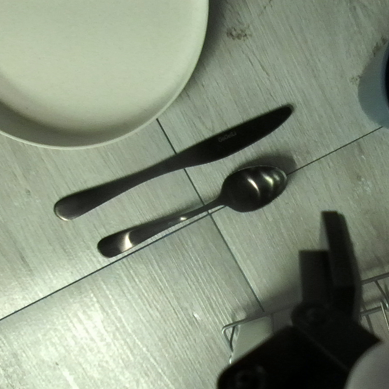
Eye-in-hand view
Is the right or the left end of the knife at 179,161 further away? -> The left end
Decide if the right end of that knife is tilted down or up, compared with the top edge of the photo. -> Up
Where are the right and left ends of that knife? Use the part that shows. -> 294,114 and 54,212
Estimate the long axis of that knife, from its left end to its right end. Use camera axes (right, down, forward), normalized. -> (0.90, -0.38, -0.23)
